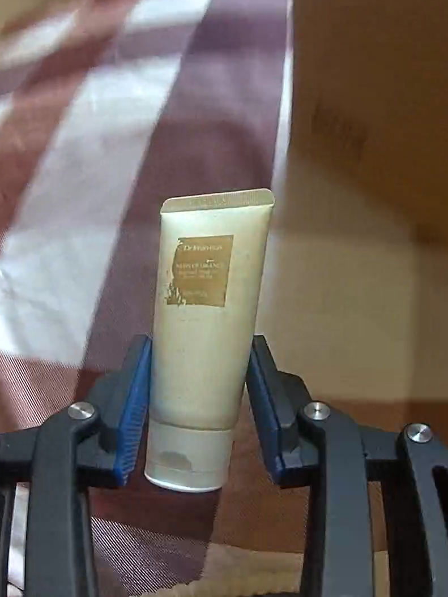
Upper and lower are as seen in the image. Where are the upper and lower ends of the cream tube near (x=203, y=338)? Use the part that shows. (x=222, y=182) and (x=181, y=492)
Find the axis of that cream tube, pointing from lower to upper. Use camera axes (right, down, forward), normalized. [0.12, -0.99, -0.05]
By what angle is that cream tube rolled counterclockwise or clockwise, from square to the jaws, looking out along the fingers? clockwise by 7°
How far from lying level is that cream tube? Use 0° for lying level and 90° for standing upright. 17°
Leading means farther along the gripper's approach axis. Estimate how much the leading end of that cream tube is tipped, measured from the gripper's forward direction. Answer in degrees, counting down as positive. -71
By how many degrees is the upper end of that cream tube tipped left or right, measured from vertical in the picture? right by 8°
